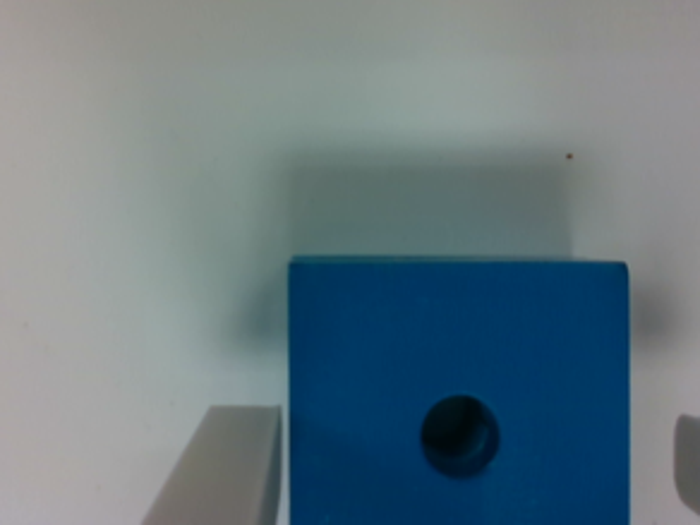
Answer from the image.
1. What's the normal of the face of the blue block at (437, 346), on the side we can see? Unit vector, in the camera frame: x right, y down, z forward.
x=0.05, y=0.03, z=-1.00
